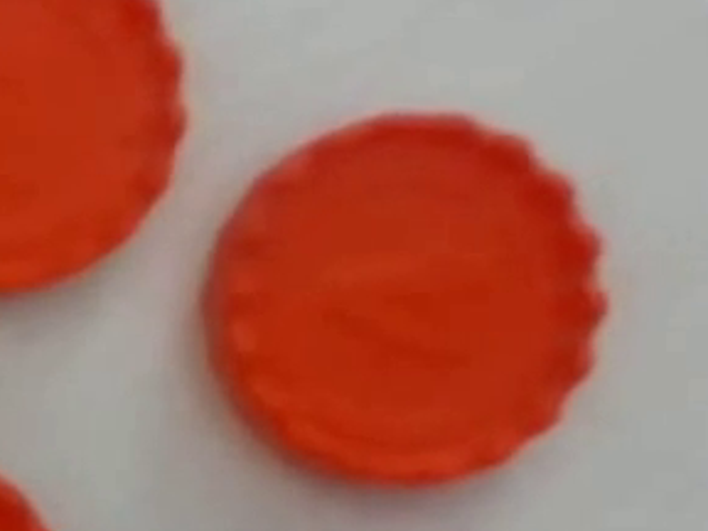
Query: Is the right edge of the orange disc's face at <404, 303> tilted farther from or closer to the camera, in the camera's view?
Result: farther
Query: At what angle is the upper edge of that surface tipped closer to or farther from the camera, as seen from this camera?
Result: 2 degrees farther
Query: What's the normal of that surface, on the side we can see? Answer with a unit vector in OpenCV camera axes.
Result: x=0.42, y=-0.05, z=-0.91
